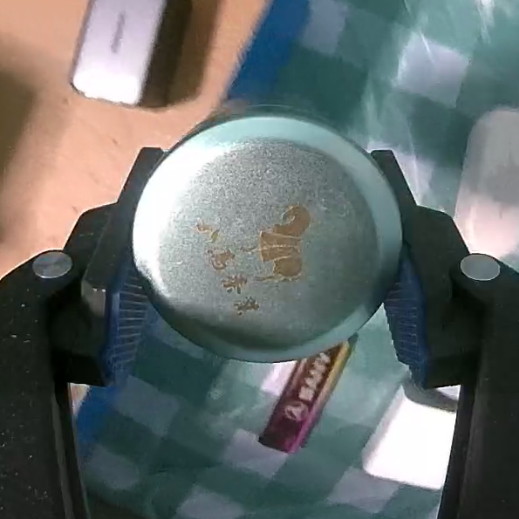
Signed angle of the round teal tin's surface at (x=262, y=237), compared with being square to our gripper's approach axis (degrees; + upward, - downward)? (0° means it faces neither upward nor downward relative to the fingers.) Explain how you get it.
Normal (right, down, forward): x=-0.02, y=0.25, z=-0.97
Fingers: x=0.01, y=-0.63, z=0.77
Result: 25
